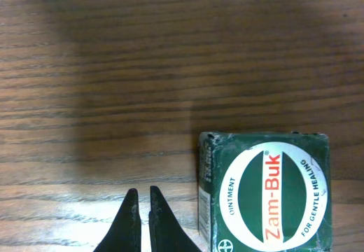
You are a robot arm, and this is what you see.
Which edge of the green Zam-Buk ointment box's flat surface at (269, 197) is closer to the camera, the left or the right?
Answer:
the left edge
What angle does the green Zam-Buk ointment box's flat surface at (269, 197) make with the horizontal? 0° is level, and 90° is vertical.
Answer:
1°
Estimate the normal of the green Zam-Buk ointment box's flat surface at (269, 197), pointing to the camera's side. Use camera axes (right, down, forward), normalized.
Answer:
[0.24, -0.01, -0.97]
